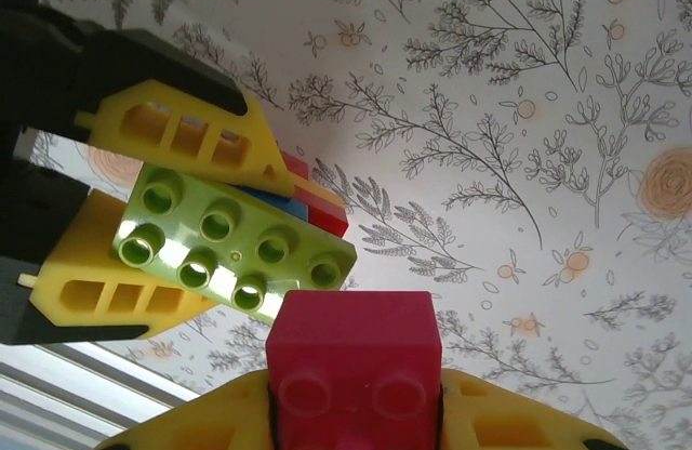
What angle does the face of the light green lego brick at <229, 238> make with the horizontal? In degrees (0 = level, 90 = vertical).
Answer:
4 deg.
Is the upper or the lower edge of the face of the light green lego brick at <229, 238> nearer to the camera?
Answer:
The upper edge.
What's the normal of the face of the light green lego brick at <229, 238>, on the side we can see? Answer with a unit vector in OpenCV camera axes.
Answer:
(0.10, 0.25, -0.96)
